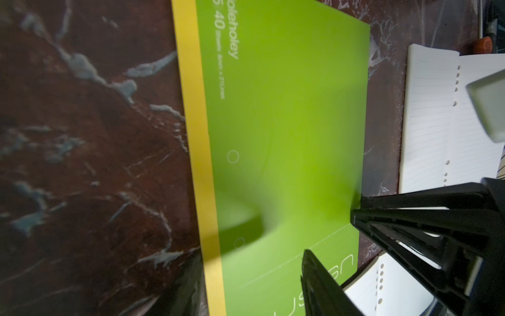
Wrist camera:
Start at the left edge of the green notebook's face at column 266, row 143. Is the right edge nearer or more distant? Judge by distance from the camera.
more distant

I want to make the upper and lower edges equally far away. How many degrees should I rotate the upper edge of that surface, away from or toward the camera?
turn it away from the camera by 4°

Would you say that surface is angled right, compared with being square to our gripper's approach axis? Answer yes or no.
yes

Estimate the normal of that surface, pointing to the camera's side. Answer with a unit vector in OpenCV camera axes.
(0.50, 0.13, -0.85)

